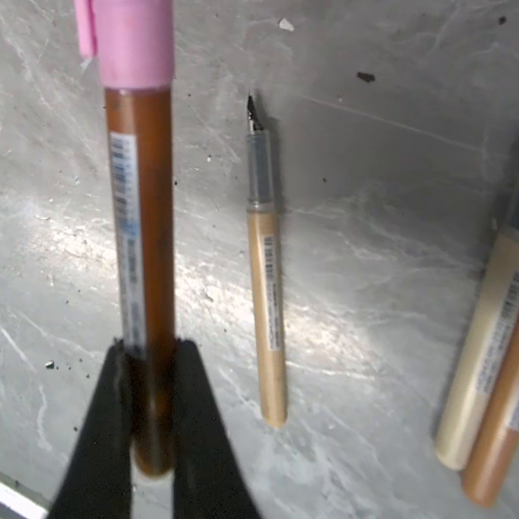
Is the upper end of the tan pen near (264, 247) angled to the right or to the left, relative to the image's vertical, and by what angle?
left by 4°
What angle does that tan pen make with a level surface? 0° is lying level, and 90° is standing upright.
1°
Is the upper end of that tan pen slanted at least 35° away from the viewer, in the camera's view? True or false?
false
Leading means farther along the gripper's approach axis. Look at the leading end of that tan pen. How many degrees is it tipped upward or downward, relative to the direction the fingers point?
up by 62°
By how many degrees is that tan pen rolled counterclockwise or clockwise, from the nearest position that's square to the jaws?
CCW by 4°
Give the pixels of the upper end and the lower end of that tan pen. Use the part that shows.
(255, 96) and (275, 427)
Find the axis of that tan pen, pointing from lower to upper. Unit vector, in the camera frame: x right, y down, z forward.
x=-0.03, y=-0.96, z=-0.28
